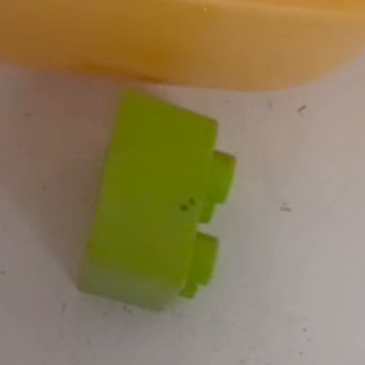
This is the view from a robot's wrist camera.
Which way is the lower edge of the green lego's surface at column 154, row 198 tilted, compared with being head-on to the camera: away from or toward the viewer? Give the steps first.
Normal (right, down, forward): [0.15, -0.26, -0.95]
Result: Toward the viewer
